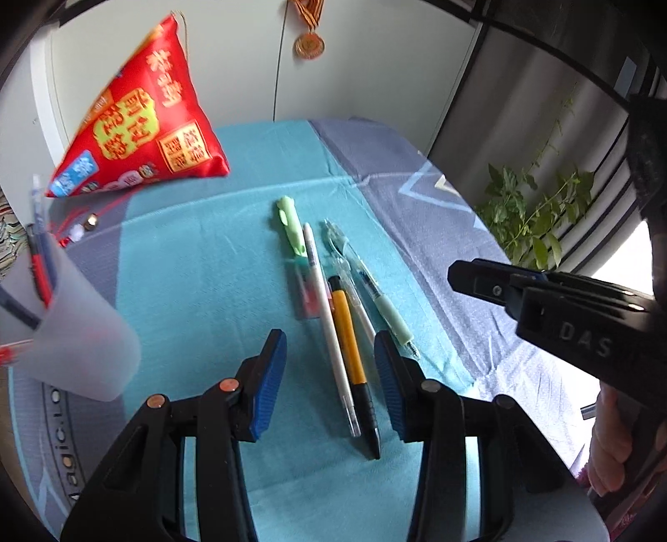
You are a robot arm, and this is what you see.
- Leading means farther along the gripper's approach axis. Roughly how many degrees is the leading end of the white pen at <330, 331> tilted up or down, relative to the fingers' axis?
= Up by 49 degrees.
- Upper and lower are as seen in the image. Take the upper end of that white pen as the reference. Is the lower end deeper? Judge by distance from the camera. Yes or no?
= No.
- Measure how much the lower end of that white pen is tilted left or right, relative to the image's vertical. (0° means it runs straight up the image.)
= Right by 13 degrees.
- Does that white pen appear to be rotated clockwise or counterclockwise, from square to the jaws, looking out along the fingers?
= Counterclockwise.
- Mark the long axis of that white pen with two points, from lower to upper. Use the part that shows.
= <356, 437> and <305, 223>
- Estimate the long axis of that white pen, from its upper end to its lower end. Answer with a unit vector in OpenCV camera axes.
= x=0.23, y=0.88, z=-0.42
